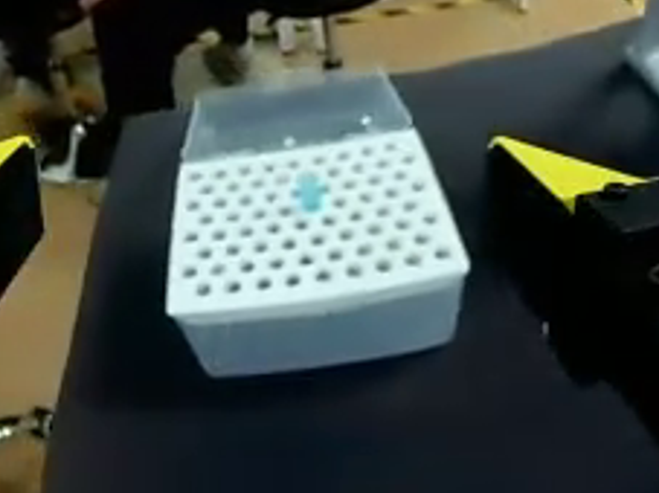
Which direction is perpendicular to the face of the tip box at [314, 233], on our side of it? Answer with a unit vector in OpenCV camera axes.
[-0.07, -0.64, -0.77]
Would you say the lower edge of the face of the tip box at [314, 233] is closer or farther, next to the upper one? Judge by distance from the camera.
closer
